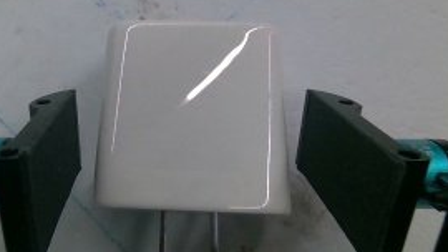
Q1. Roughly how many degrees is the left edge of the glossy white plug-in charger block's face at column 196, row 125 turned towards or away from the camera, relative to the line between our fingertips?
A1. away from the camera by 6 degrees

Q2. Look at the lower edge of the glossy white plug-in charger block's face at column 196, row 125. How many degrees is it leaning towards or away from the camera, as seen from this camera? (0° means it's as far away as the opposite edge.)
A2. towards the camera by 14 degrees

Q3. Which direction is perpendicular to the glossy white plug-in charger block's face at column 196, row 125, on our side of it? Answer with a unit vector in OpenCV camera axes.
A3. [0.08, -0.25, -0.97]

